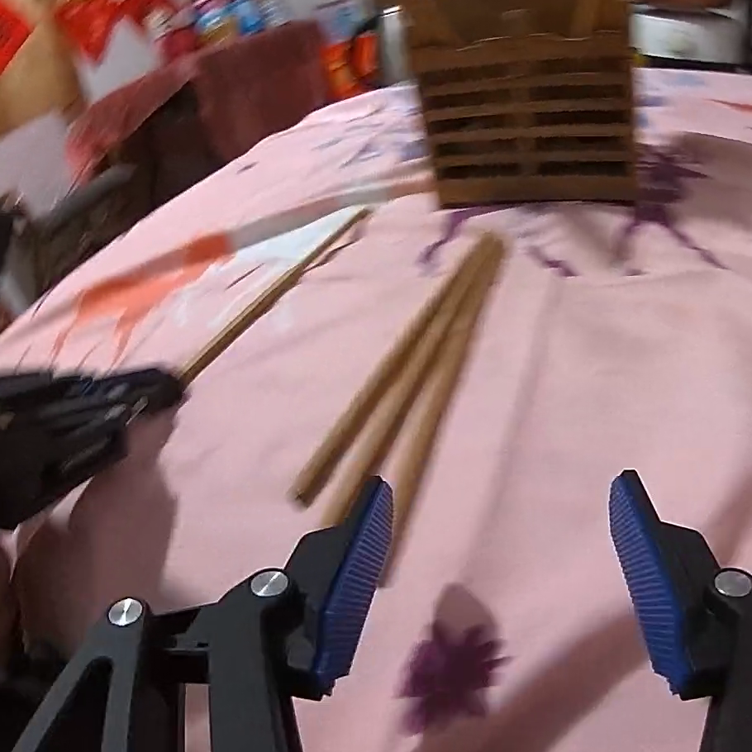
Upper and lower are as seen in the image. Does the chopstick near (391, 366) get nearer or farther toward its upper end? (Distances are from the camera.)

farther

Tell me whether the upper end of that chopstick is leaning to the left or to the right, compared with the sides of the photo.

right

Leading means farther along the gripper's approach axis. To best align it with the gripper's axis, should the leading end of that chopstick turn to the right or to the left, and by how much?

turn it left by 22 degrees

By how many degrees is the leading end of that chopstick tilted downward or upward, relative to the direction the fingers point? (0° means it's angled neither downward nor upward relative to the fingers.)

up by 28 degrees

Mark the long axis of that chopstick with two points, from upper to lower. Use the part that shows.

(491, 234) and (297, 501)

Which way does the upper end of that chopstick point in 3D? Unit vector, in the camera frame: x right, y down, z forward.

(0.50, -0.66, 0.56)

